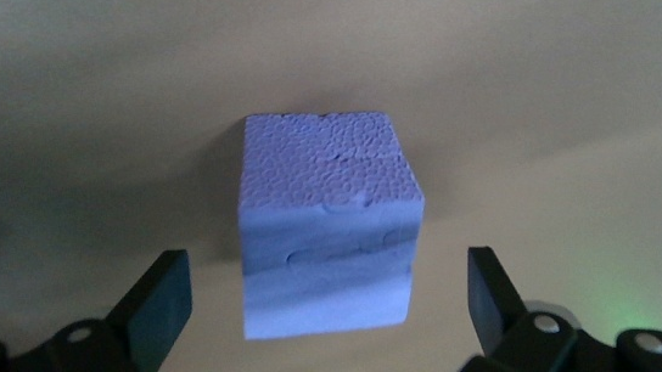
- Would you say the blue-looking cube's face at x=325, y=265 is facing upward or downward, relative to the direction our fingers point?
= downward
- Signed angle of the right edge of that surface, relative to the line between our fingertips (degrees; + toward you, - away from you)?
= -8
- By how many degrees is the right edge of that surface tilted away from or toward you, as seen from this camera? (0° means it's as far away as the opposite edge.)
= away from me by 7 degrees
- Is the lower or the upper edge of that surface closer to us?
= the upper edge
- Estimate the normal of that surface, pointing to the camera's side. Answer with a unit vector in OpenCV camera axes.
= x=0.10, y=0.59, z=-0.80
